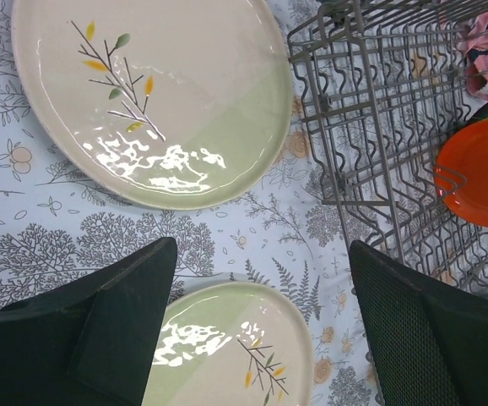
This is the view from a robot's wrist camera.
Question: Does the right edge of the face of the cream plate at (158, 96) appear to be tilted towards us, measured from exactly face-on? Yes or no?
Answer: No.

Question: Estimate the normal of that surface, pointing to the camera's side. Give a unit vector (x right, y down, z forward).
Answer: x=0.52, y=0.02, z=-0.85

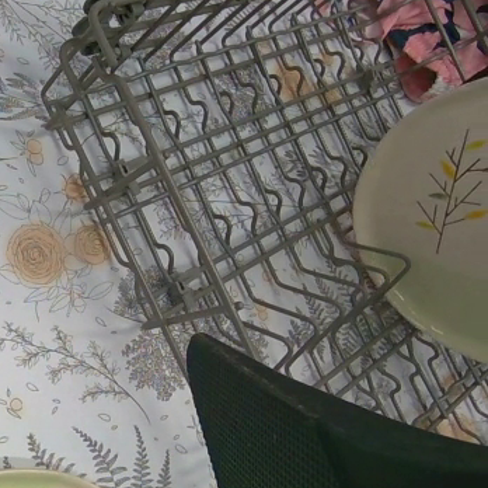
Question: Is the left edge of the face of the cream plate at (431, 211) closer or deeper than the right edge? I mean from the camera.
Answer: Deeper.

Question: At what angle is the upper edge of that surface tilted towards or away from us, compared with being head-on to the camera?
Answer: Towards by 15 degrees.

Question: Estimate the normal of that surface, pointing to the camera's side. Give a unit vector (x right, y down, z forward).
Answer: x=-0.47, y=0.30, z=-0.83

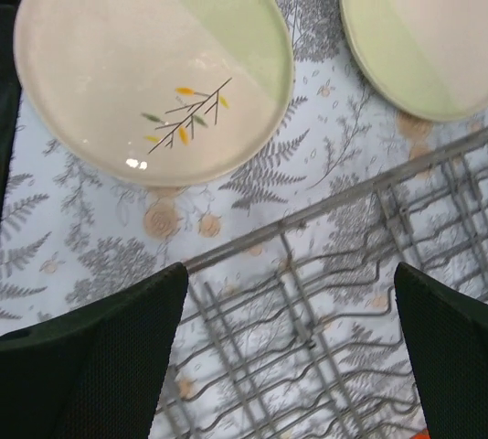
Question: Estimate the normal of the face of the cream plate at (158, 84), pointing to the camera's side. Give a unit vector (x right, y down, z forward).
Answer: x=0.10, y=-0.02, z=-1.00

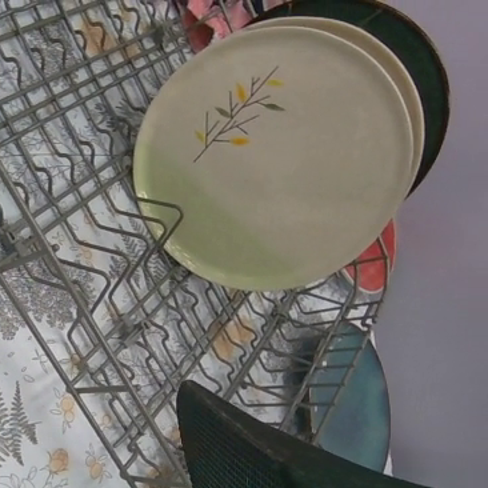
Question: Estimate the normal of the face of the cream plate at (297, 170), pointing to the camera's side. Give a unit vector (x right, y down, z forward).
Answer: x=-0.16, y=0.23, z=-0.96

